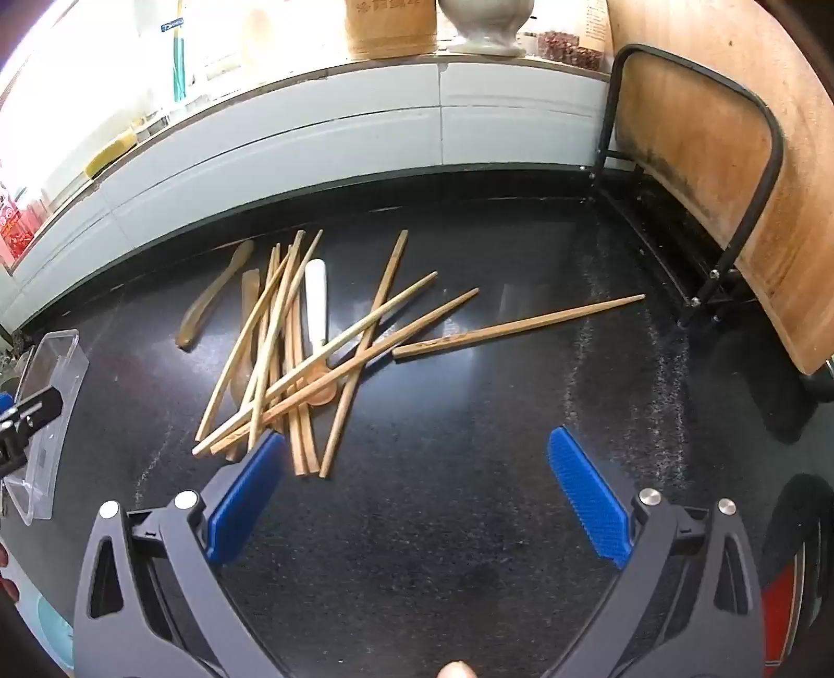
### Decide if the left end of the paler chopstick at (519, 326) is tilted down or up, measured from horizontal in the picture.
Down.

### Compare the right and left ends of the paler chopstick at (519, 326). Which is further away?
The right end.

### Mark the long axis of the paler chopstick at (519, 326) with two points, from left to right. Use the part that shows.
(392, 355) and (644, 296)

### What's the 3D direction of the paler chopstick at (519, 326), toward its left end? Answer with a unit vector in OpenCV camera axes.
x=-0.97, y=0.22, z=-0.08

